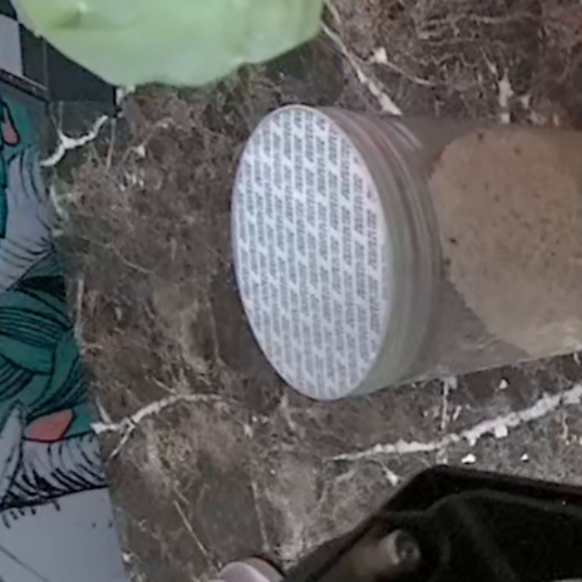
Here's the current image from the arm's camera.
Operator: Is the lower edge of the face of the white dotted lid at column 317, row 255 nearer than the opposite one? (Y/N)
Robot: N
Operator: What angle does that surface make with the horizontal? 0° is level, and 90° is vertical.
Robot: 2 deg
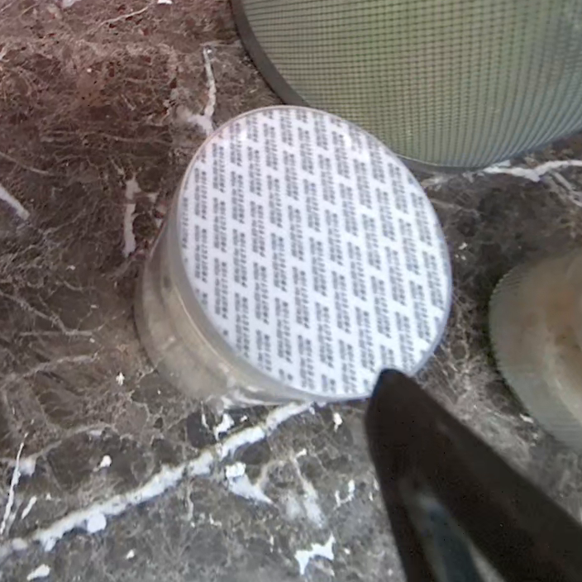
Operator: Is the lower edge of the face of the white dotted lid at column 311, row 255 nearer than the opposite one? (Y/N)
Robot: Y
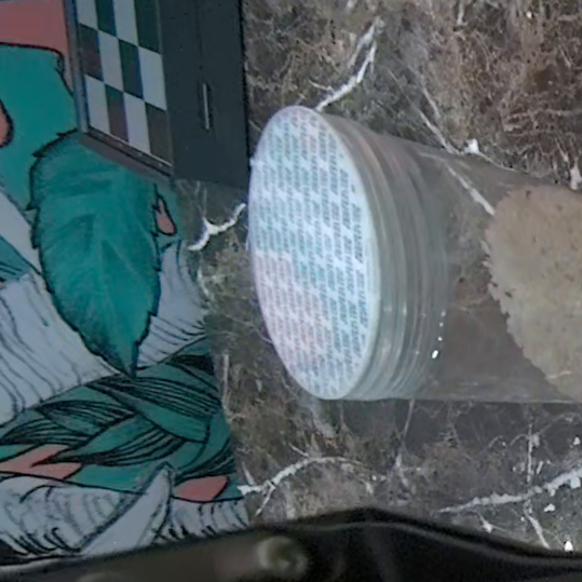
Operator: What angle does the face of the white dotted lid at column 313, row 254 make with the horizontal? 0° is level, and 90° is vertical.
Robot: 3 deg
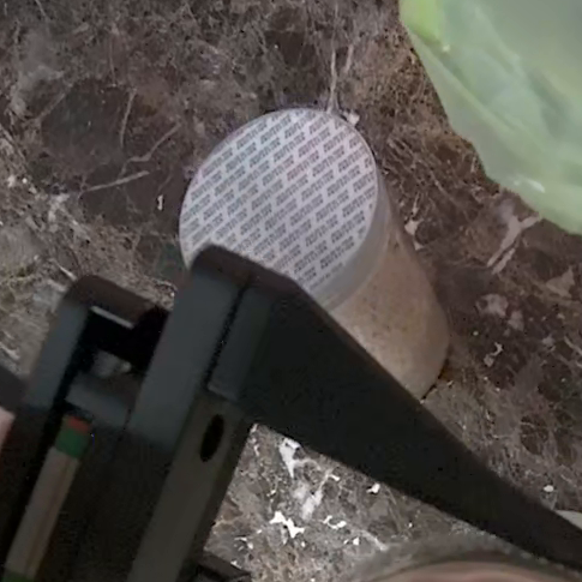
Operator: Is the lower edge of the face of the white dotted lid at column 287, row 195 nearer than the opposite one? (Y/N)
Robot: Y
